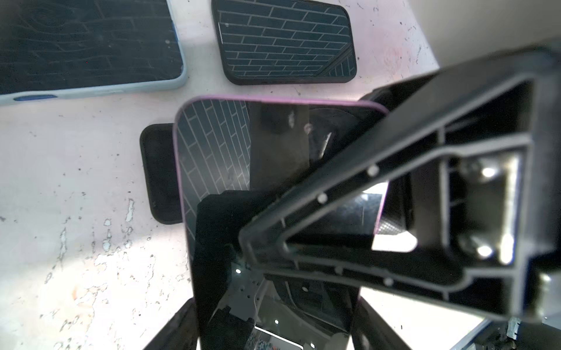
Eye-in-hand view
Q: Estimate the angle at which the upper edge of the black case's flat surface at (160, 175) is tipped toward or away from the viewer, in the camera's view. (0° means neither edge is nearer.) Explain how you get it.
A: Normal (right, down, forward): x=0.40, y=-0.08, z=-0.91
Result: 4° away.
